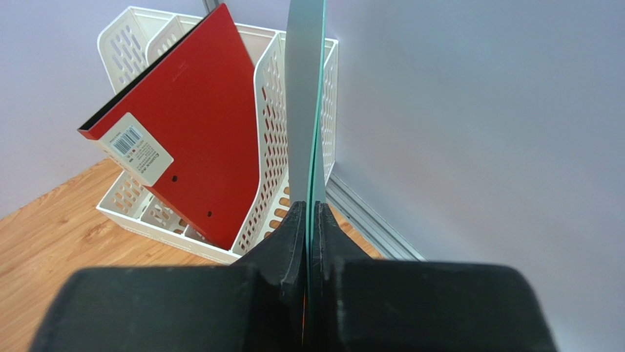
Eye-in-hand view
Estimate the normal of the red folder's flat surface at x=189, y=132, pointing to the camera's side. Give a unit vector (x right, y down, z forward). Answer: x=0.87, y=0.19, z=-0.46
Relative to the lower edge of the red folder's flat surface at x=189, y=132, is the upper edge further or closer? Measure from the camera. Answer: closer
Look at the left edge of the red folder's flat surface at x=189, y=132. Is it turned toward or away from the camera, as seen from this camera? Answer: toward
